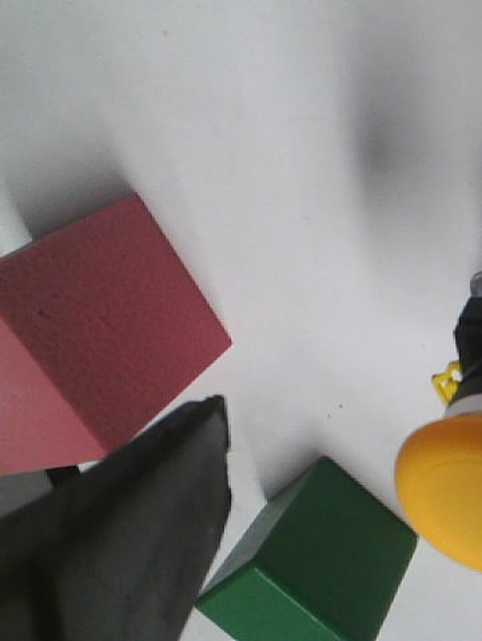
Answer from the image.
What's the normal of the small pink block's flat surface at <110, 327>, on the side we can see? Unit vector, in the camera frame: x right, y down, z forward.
[0.68, -0.15, -0.71]
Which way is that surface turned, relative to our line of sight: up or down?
up
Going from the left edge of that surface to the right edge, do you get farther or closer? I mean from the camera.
farther
